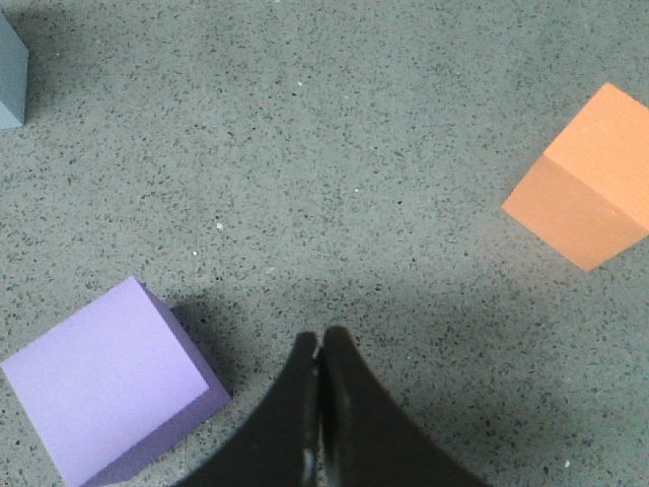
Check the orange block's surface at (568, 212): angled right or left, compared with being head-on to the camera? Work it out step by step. Normal (right, down, forward): [-0.69, 0.68, -0.25]
Result: left
